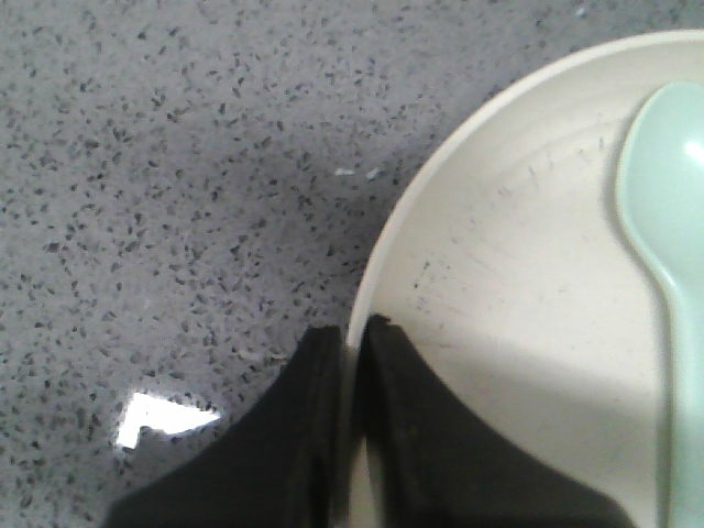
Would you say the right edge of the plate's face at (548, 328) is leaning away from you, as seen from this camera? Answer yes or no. yes
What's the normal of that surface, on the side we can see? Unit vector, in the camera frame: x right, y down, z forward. (0.07, -0.06, -1.00)
